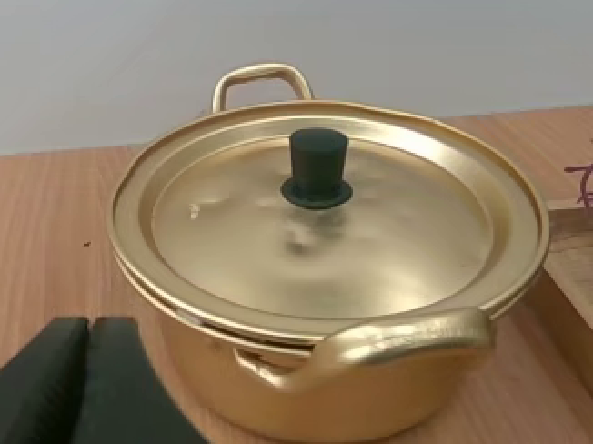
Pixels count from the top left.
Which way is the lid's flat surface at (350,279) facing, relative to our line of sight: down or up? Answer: Up
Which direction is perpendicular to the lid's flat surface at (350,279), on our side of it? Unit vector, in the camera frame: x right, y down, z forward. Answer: [0.02, -0.83, -0.55]
